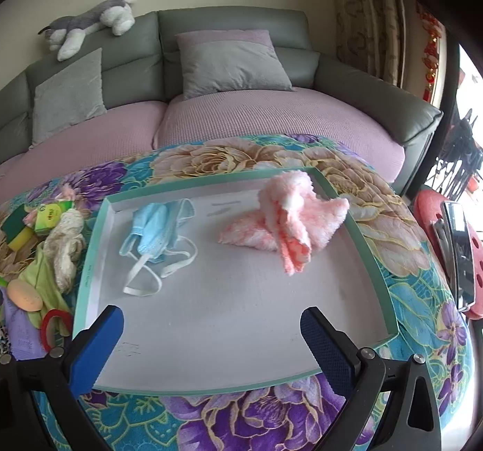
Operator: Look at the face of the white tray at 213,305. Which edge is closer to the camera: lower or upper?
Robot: Lower
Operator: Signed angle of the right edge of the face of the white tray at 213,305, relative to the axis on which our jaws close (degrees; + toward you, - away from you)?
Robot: 7
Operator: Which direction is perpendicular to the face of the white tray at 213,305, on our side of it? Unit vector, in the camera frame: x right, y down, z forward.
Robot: (0.01, -0.63, -0.77)
